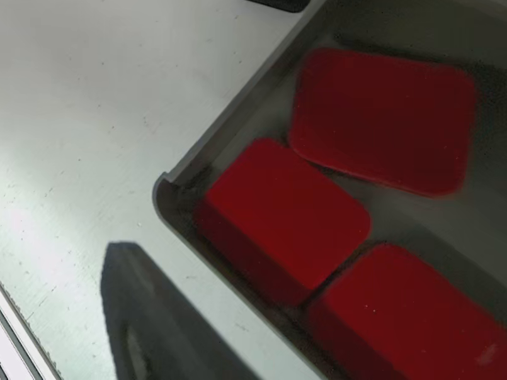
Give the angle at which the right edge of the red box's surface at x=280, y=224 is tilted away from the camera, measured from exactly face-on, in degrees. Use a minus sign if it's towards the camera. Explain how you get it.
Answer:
Normal (right, down, forward): [0.10, -0.02, -0.99]
Result: 8
